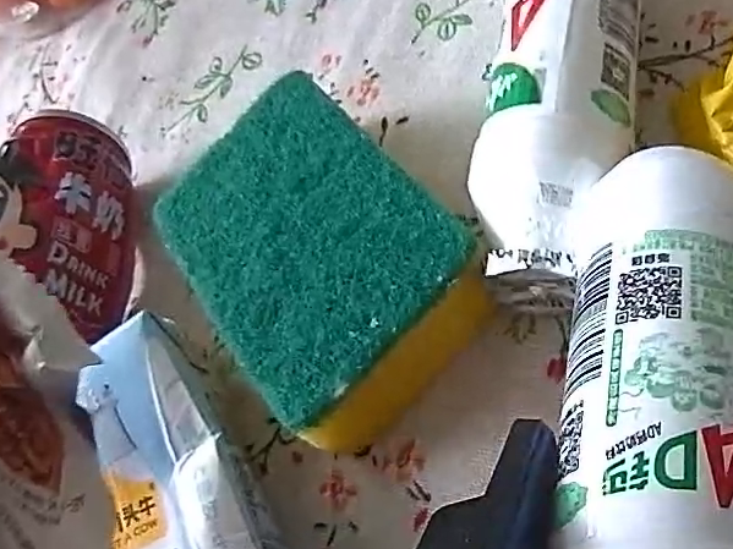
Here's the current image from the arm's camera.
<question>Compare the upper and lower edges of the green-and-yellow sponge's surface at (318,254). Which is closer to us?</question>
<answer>Lower.</answer>
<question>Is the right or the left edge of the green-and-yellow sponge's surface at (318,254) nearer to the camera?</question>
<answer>Right.</answer>
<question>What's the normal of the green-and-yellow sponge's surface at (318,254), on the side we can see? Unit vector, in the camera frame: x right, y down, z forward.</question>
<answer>(-0.44, -0.39, -0.81)</answer>
